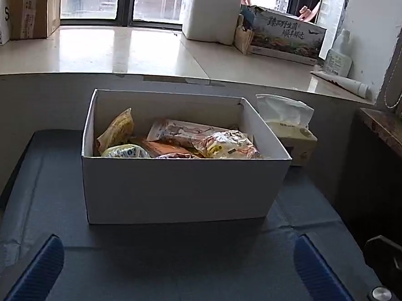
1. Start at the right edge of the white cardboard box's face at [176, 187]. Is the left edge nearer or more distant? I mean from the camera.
Nearer.
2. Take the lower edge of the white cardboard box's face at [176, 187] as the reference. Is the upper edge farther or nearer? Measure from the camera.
Nearer.
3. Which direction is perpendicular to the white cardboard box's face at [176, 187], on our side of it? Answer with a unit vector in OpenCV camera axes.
x=0.23, y=0.57, z=-0.79
